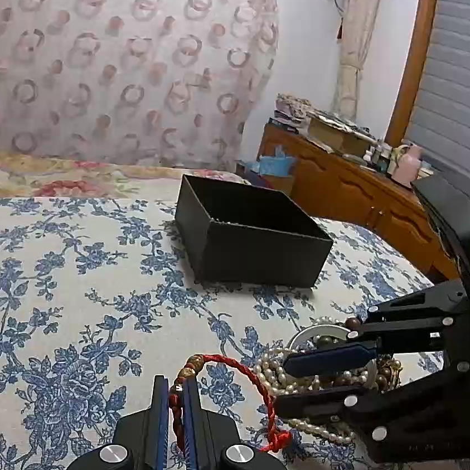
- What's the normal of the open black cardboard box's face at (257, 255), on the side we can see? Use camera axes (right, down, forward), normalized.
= x=0.29, y=0.49, z=-0.82
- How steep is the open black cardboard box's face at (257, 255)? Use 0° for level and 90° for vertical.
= 89 deg
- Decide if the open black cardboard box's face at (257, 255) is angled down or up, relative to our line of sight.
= Down
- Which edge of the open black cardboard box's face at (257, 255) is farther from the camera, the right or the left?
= Right
